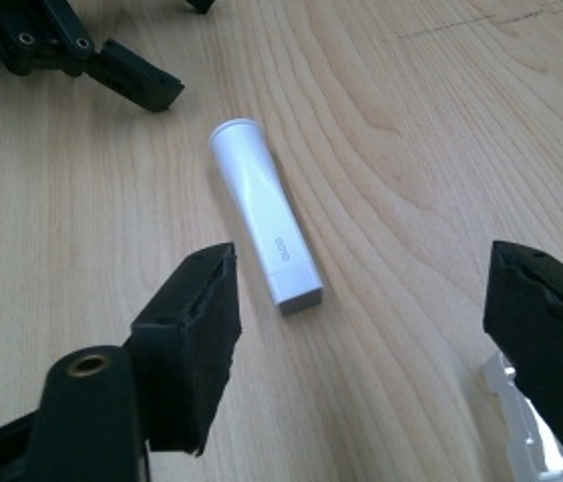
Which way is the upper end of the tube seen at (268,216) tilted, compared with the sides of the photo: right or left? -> left
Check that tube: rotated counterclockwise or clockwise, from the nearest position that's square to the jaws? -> counterclockwise
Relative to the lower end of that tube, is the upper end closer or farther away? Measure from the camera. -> farther away
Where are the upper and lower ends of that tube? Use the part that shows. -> (228,121) and (307,308)
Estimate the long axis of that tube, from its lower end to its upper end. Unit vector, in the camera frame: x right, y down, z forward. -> (-0.35, -0.83, 0.44)
